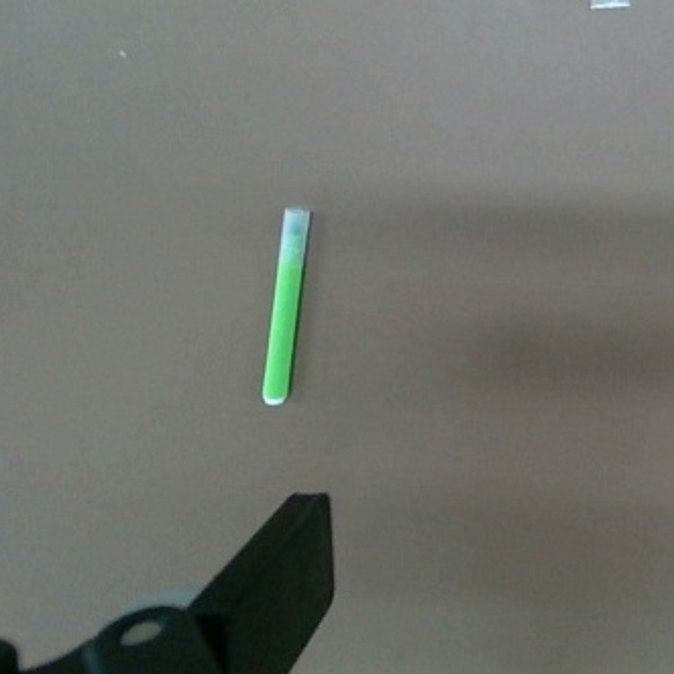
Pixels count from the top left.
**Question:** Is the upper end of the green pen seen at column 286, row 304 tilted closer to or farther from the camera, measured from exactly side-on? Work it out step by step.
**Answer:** Ends: upper column 297, row 207; lower column 275, row 404
Axis, lower to upper (right, down, forward): x=0.09, y=-0.93, z=-0.36
Result: closer to the camera

